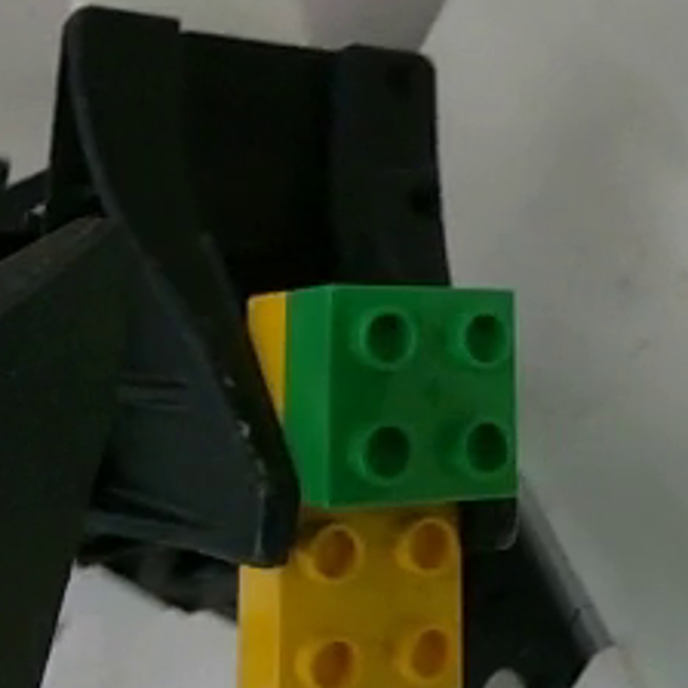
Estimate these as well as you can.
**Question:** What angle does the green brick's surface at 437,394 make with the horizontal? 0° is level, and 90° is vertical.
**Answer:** 80 degrees.

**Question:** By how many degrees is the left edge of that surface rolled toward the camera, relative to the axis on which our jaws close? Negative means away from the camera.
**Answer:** 21

